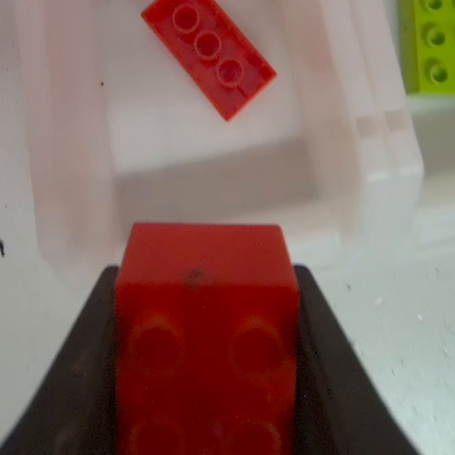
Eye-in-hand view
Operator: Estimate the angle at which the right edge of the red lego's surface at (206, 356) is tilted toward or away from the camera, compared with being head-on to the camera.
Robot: 2° away from the camera
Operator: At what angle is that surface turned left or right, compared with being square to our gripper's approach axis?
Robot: 1° right
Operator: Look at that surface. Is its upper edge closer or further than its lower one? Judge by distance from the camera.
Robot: closer
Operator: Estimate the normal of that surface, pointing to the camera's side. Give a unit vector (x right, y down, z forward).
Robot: [0.08, 0.36, -0.93]
